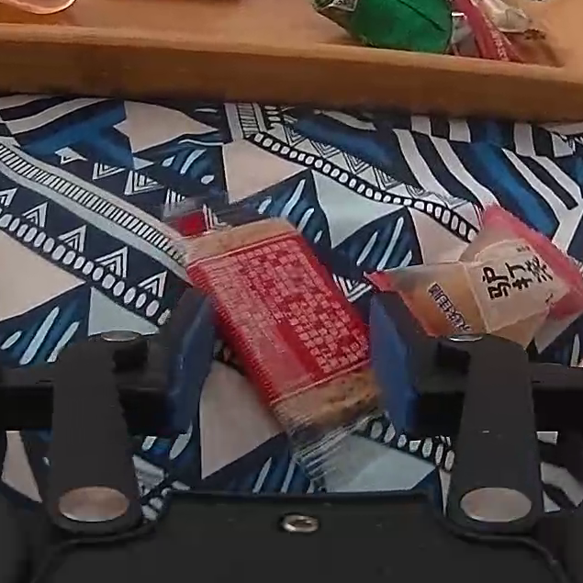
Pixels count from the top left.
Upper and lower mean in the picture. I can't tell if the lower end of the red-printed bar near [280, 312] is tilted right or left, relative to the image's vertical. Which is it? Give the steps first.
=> Ends: lower [350, 425]; upper [212, 196]
Result: Right.
